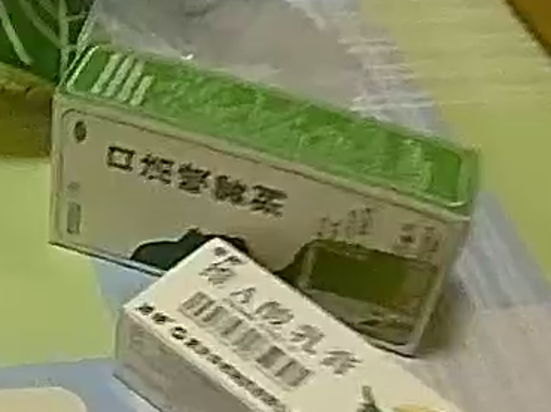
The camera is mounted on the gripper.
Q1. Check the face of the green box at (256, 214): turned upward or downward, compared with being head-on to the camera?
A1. Down

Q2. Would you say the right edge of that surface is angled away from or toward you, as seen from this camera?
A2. Toward

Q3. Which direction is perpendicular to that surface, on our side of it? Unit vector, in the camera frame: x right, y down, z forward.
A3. x=-0.23, y=0.61, z=-0.76

